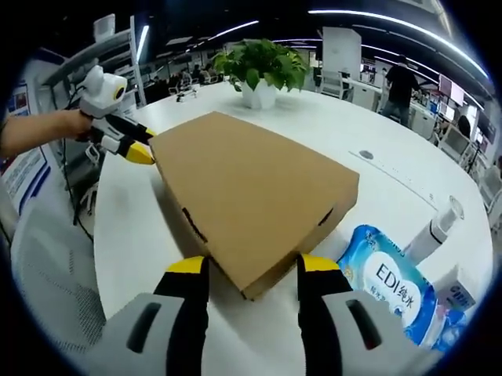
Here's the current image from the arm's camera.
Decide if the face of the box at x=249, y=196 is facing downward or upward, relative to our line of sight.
Up

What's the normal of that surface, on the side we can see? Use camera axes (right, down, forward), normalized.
x=-0.08, y=-0.72, z=-0.69

